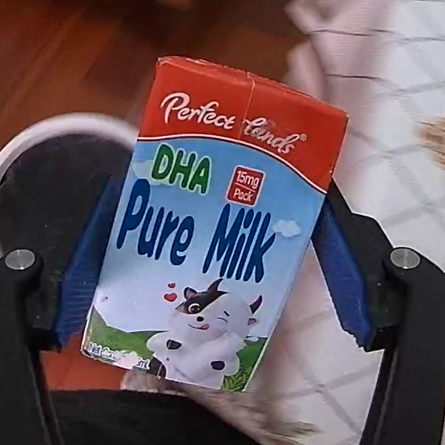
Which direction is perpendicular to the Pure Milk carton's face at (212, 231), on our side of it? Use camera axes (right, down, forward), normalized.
(0.06, 0.21, -0.98)

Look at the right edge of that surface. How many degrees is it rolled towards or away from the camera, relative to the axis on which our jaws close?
away from the camera by 1°

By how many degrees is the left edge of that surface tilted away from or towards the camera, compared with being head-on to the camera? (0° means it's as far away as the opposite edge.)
towards the camera by 2°

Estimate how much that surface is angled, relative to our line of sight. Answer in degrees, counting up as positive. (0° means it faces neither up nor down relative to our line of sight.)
-13

